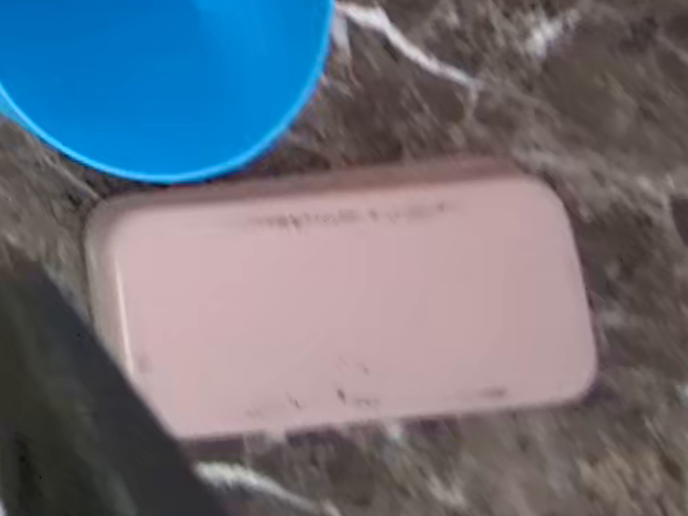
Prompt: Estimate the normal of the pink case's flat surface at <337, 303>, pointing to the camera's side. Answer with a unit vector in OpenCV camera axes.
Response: [0.53, 0.17, -0.83]

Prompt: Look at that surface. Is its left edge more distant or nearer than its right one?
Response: nearer

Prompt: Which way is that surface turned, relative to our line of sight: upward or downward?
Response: downward

